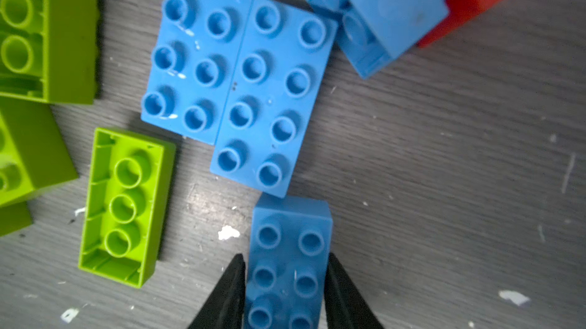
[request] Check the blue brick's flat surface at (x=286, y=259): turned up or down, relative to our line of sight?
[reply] Down
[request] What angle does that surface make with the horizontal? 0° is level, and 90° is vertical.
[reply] 4°
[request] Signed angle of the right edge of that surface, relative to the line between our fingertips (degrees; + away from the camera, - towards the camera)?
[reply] -3
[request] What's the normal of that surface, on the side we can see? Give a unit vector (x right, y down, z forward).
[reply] x=-0.01, y=0.14, z=-0.99
